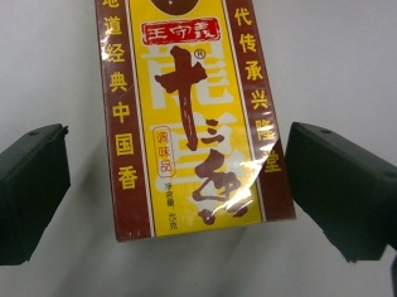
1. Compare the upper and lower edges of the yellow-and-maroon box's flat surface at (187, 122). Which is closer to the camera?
Lower.
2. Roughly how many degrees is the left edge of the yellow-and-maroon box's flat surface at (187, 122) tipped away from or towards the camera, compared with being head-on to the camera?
Towards by 9 deg.
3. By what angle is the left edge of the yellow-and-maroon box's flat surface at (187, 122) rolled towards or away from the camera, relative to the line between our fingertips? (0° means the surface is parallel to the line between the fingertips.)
Towards by 3 deg.
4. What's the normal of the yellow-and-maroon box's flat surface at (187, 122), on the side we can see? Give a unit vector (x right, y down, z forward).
x=0.20, y=-0.20, z=-0.96
